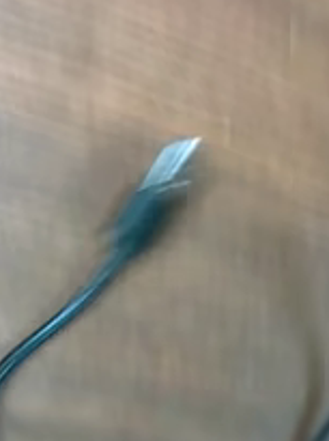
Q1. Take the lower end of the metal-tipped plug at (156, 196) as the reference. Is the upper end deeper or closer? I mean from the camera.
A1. deeper

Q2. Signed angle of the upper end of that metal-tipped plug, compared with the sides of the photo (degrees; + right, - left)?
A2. 31

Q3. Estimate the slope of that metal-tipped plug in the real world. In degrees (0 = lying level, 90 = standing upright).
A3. 0°

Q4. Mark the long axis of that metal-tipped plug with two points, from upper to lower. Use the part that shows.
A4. (192, 134) and (120, 256)

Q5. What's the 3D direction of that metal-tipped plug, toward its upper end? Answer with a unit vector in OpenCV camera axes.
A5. [0.50, -0.83, 0.23]

